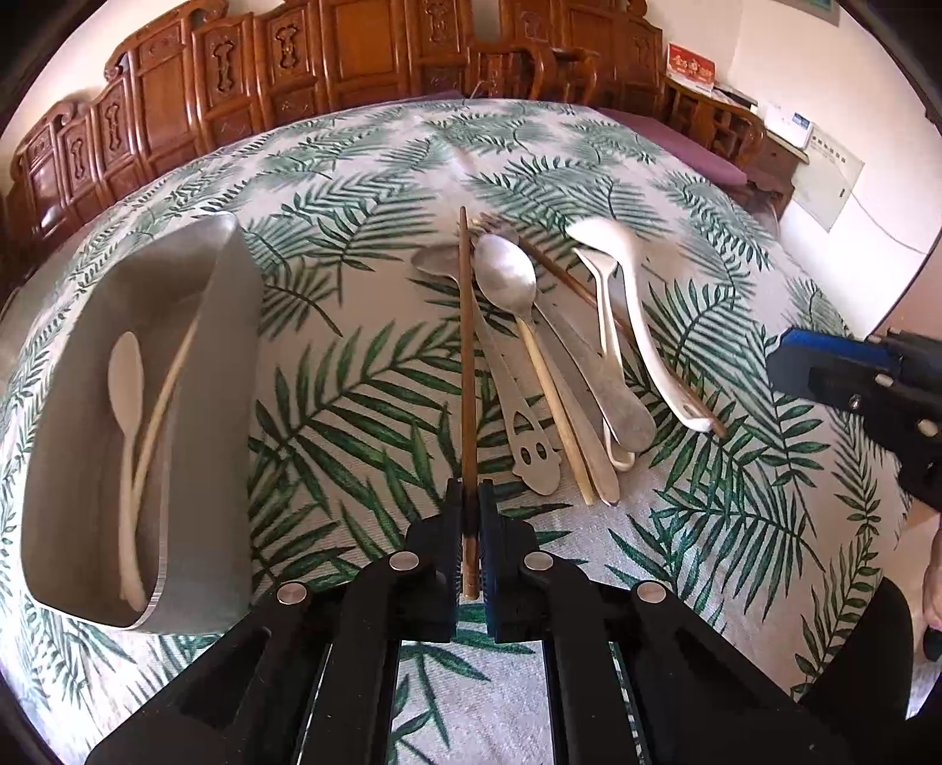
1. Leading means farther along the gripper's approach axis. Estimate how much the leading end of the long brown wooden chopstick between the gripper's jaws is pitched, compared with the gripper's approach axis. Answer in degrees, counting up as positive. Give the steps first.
Ends: upper <464, 206>; lower <472, 599>
Axis, lower to upper (right, down, forward): x=-0.02, y=-0.80, z=0.60
Fingers: x=-0.01, y=-0.22, z=0.98
Result: 41
